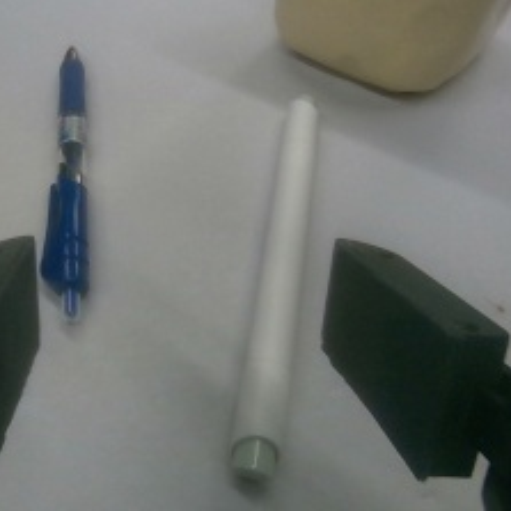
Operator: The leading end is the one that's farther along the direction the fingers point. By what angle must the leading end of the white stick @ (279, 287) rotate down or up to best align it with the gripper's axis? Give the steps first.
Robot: Ends: upper (306, 99); lower (250, 482)
Axis, lower to upper (right, down, forward): (0.15, -0.78, 0.61)
Fingers: (-0.22, -0.34, 0.91)
Result: Turn it down by 34°
